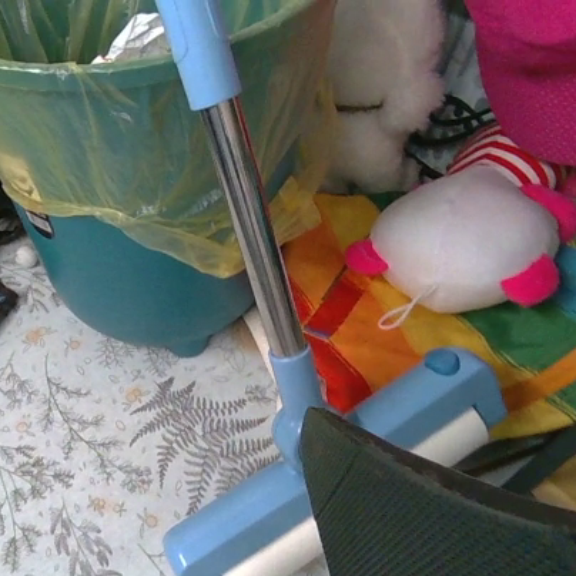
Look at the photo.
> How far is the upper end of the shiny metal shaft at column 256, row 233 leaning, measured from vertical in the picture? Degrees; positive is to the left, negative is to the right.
15
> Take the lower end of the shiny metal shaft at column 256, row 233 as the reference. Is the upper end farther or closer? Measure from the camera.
closer
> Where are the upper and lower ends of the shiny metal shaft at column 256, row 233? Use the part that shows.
column 219, row 103 and column 289, row 356
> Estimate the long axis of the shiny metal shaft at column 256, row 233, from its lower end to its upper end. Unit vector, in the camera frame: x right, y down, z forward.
[-0.23, -0.87, -0.44]
